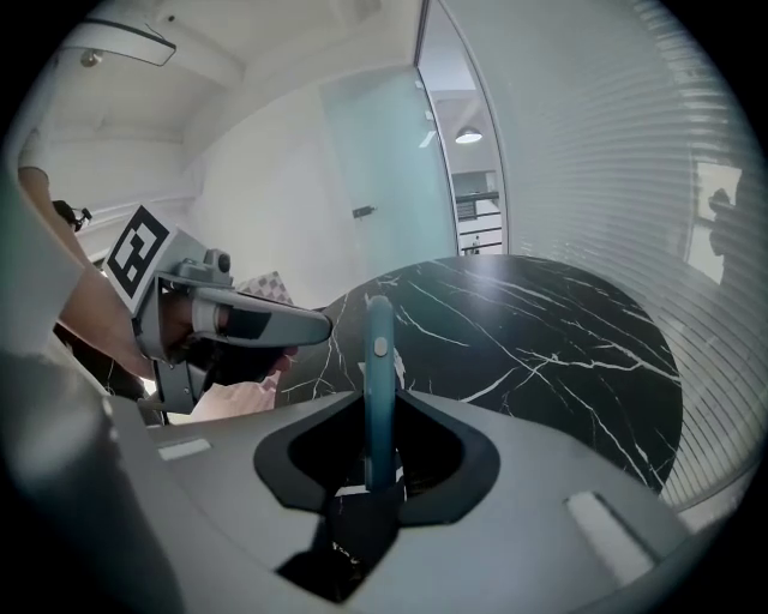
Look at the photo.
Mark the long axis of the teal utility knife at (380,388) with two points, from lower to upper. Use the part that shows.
(379,491) and (380,296)
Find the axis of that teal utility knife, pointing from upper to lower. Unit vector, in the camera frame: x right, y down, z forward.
(0.00, 0.93, -0.37)
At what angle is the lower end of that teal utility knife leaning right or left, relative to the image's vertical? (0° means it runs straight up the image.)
0 degrees
